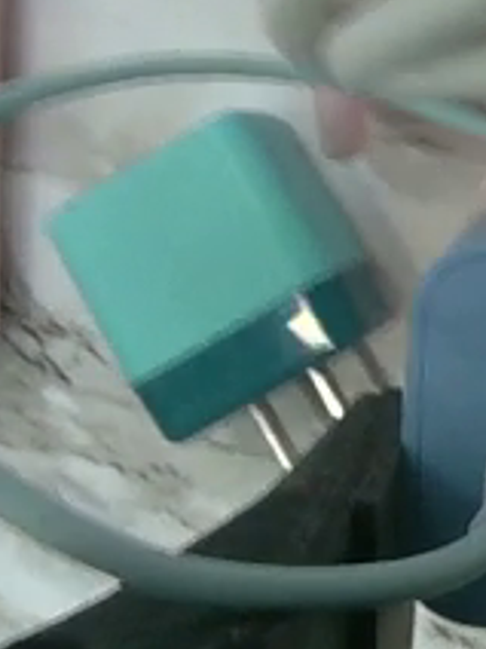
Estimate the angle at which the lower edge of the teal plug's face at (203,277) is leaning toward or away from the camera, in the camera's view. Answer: 5 degrees away from the camera
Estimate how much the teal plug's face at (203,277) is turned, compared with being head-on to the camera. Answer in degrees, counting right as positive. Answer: -22
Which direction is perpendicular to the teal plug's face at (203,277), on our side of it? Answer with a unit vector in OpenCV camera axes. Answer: x=-0.34, y=0.12, z=-0.93
